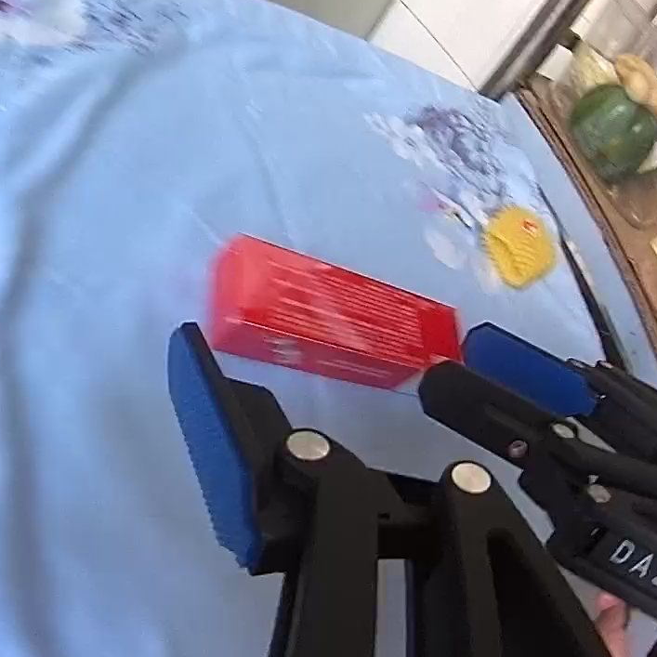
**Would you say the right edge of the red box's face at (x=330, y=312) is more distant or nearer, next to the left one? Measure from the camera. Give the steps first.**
Normal (right, down, forward): (0.62, -0.39, -0.68)
Result: More distant.

